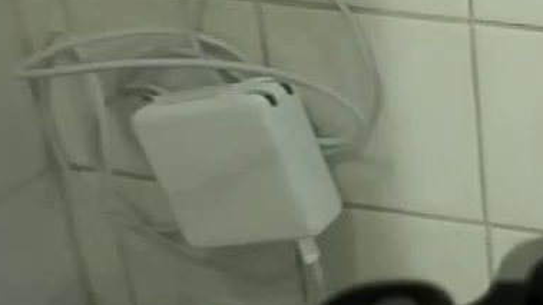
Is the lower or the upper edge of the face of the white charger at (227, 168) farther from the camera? lower
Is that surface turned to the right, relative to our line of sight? no
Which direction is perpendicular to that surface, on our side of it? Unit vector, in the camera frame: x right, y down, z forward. [-0.49, 0.51, -0.71]
